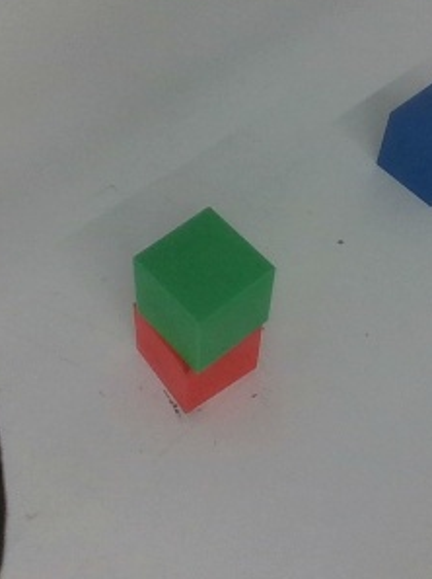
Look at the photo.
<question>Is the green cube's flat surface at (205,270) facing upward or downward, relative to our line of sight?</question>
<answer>Upward.</answer>
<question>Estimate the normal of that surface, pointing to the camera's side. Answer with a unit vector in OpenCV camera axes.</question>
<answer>x=0.00, y=-0.47, z=-0.88</answer>
